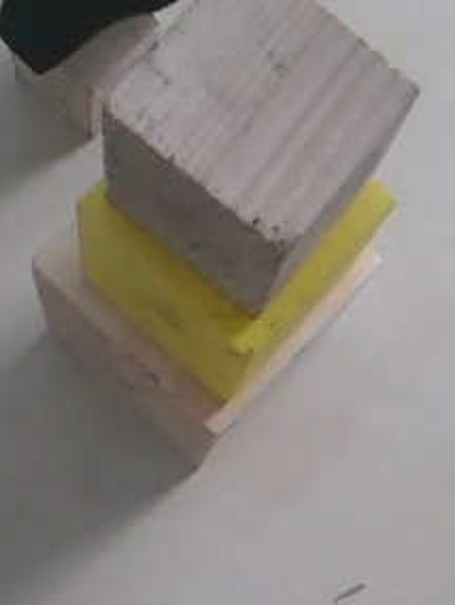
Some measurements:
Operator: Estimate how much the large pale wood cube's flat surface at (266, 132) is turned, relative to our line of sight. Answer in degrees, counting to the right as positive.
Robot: 7
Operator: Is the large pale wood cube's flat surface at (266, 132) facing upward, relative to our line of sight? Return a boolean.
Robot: True
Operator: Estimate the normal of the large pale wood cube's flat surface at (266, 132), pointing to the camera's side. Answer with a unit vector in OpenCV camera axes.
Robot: [0.08, -0.29, -0.95]
